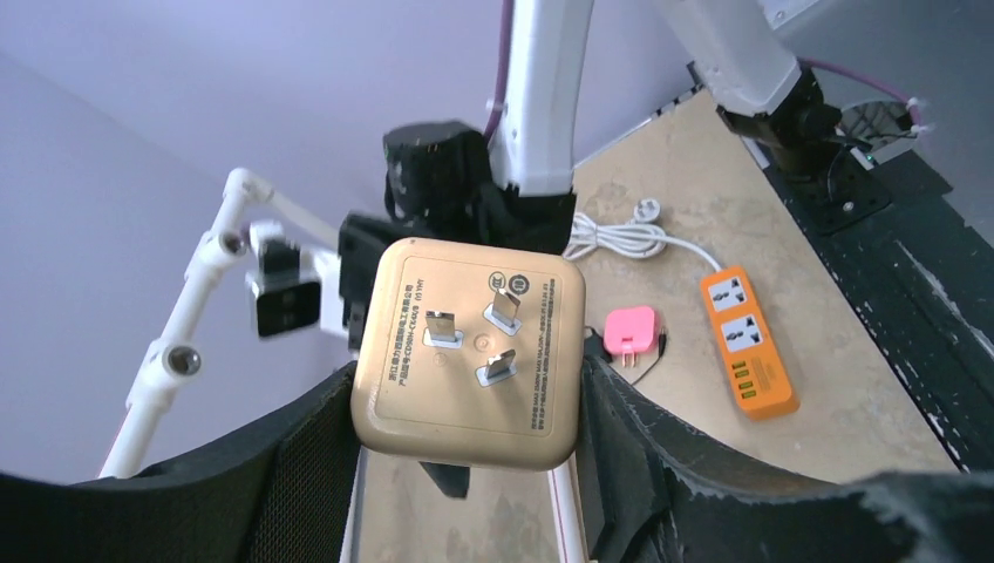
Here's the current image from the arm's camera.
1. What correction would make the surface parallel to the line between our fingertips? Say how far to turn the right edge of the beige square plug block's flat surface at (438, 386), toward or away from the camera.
Turn it toward the camera by 2 degrees.
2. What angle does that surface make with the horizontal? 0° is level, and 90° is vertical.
45 degrees.
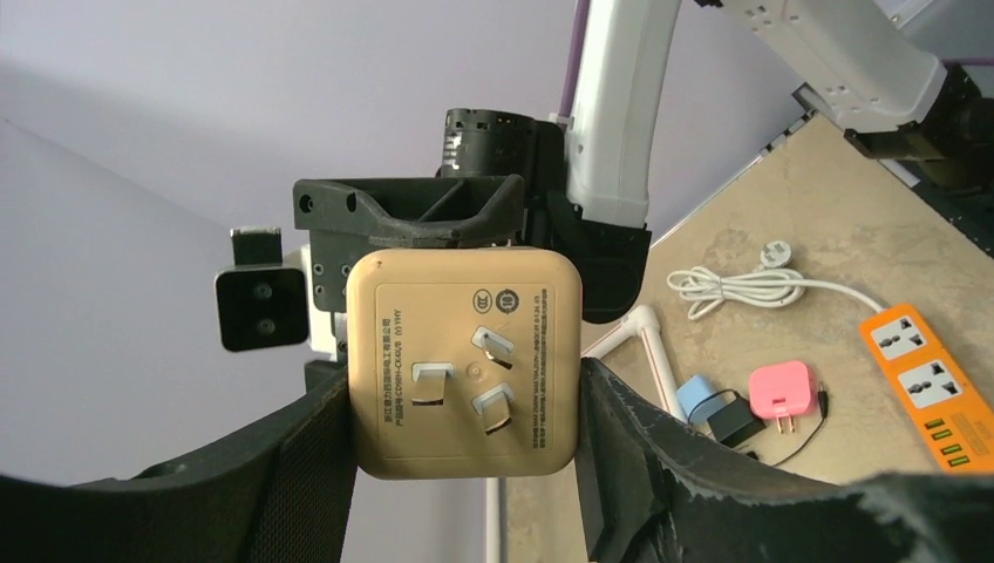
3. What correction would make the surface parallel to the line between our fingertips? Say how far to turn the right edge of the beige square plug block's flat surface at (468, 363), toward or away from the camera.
Turn it toward the camera by 3 degrees.
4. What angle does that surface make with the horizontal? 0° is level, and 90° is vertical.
69 degrees.
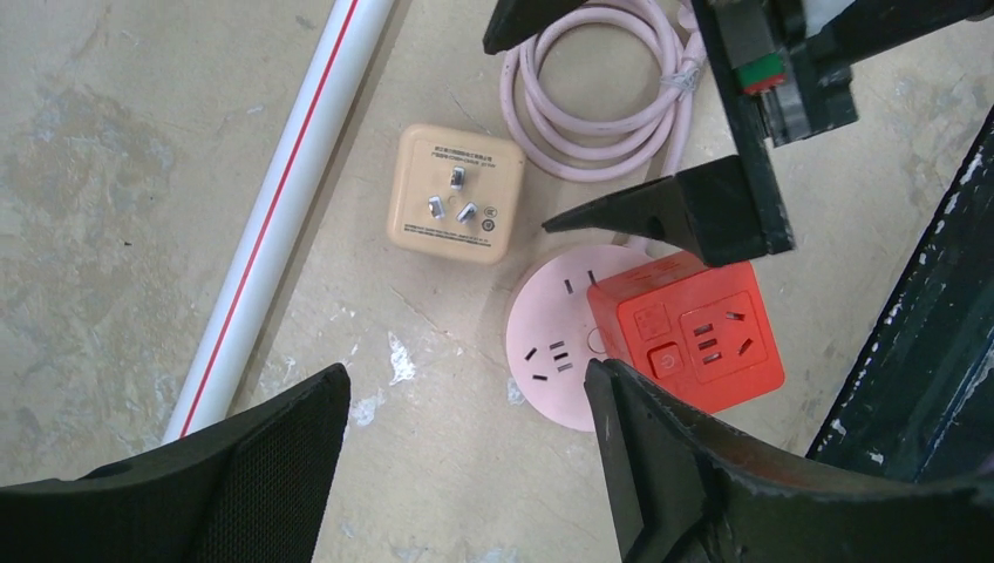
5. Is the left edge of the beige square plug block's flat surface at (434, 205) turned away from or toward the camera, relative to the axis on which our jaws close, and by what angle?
Toward by 1 degree.
